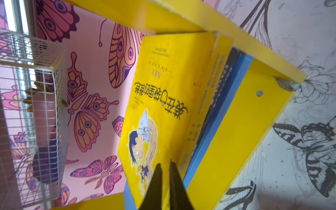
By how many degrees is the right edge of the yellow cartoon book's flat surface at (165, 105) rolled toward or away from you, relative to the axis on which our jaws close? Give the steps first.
Normal (right, down, forward): (-0.80, -0.06, -0.60)
Line between the fingertips: (1.00, 0.00, 0.04)
Result: 55° toward me.

